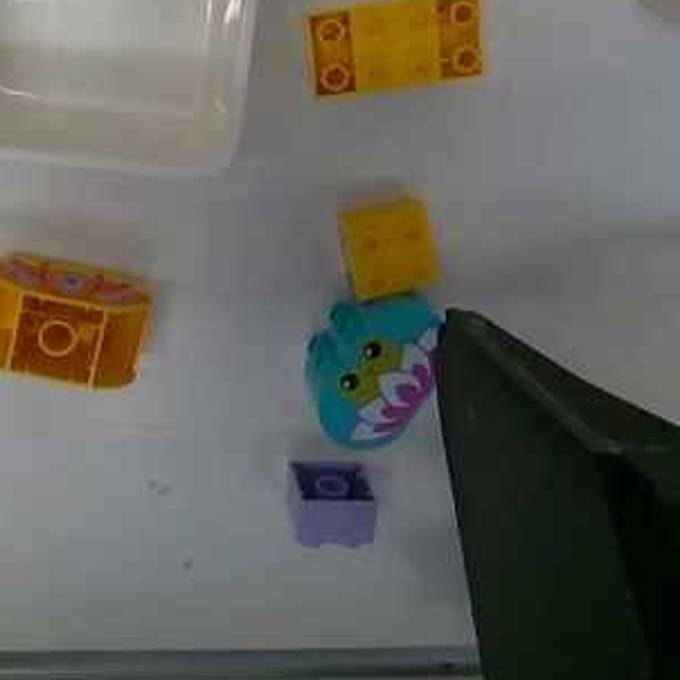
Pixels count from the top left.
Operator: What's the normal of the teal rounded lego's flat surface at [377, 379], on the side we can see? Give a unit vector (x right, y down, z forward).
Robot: x=0.21, y=0.37, z=-0.91
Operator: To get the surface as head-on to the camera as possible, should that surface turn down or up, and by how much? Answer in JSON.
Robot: {"turn": "up", "degrees": 25}
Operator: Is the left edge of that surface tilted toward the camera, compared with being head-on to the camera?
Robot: Yes.
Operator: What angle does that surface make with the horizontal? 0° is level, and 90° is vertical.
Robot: 1 deg.
